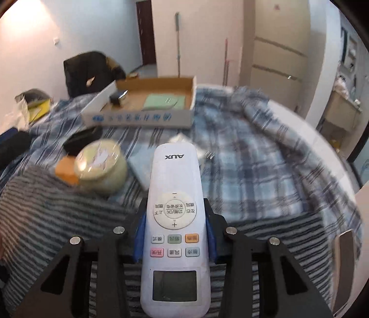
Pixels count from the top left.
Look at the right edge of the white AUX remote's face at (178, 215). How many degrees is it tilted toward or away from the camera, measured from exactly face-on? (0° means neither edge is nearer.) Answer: toward by 5°
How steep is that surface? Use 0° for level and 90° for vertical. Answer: 3°
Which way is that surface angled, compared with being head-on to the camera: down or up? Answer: up
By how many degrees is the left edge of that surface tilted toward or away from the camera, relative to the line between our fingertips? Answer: away by 6°
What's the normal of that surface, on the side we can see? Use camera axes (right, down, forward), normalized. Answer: [-0.05, -0.69, -0.72]
